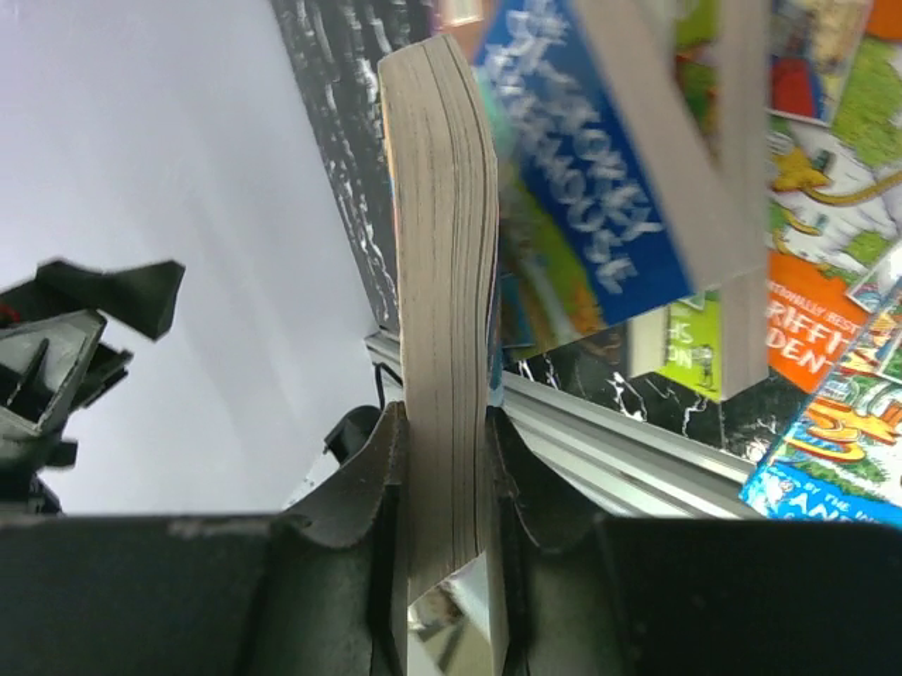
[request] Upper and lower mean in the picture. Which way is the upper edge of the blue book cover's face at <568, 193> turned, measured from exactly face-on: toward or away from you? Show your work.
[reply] Normal (right, down, forward): (-0.88, 0.33, -0.33)
Result: Toward
